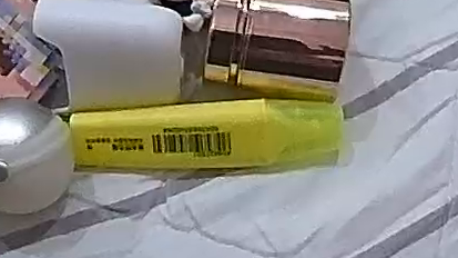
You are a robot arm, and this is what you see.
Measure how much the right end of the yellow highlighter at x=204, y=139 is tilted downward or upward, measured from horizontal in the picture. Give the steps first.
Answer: Ends: right x=343, y=128; left x=65, y=142
Result: 3° up
